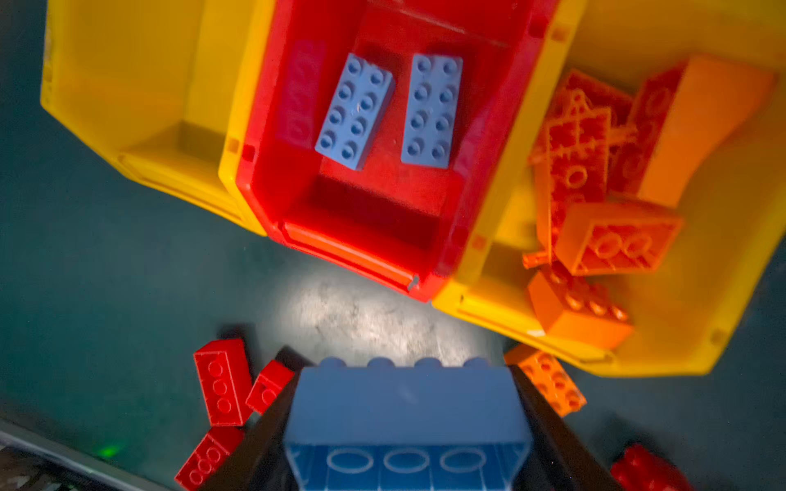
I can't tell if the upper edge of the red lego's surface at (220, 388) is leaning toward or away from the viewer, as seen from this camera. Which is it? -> Toward the viewer.
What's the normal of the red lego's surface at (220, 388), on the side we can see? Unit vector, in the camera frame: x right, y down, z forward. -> x=-0.05, y=0.21, z=-0.98
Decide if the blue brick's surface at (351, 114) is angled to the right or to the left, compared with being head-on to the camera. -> To the left.
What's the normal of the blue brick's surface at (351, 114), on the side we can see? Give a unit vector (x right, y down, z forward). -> x=-0.07, y=0.23, z=-0.97
